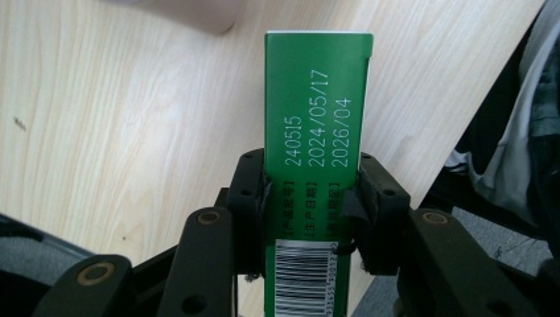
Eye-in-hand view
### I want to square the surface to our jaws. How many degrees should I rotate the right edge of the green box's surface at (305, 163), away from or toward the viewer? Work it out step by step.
Normal (right, down, forward): x=-0.03, y=0.21, z=-0.98
Line between the fingertips: x=1.00, y=0.00, z=0.00
Result: turn it away from the viewer by 2 deg

